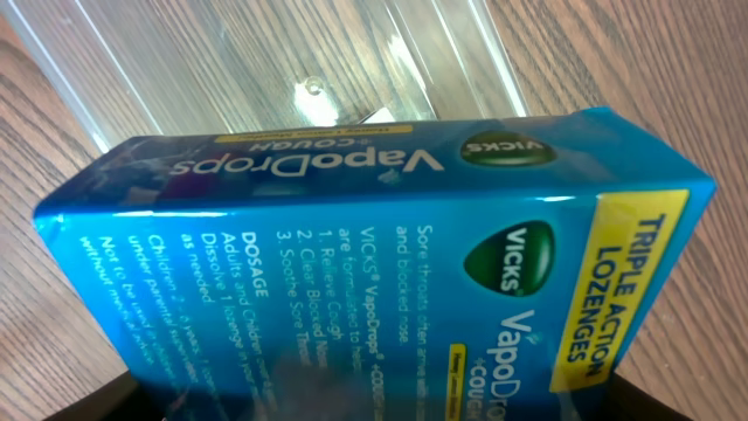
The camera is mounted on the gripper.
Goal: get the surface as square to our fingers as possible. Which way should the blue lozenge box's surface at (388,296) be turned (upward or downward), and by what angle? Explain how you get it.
Normal (right, down, forward): x=0.00, y=0.50, z=-0.87
Fingers: x=0.00, y=-0.42, z=0.91
Result: turn it 5° up
